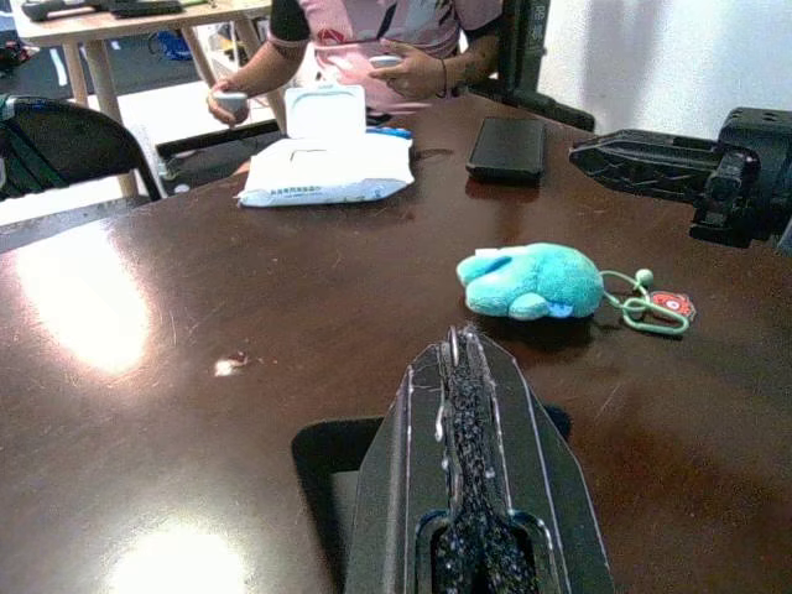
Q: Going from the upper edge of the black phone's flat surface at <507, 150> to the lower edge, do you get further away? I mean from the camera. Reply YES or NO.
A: NO
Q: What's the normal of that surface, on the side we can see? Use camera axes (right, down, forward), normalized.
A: x=-0.05, y=-0.78, z=-0.62
